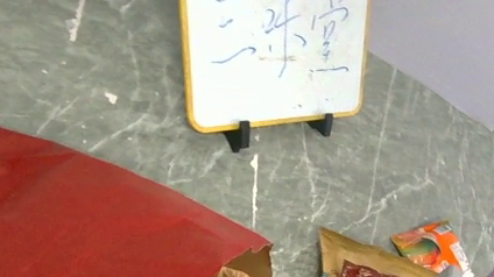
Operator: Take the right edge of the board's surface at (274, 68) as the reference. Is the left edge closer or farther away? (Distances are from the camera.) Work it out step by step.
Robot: Normal (right, down, forward): x=0.64, y=0.12, z=-0.76
Result: Closer
